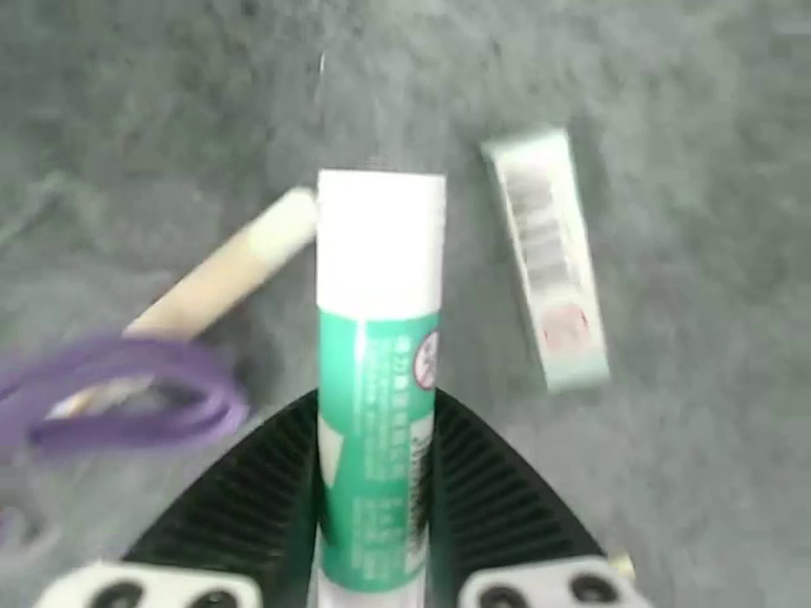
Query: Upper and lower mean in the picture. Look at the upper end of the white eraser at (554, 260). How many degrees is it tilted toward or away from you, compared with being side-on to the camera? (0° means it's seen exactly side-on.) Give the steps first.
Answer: Ends: upper (531, 130); lower (577, 387)
Axis, lower to upper (right, down, forward): x=-0.25, y=-0.92, z=-0.31
Result: Toward me by 18 deg
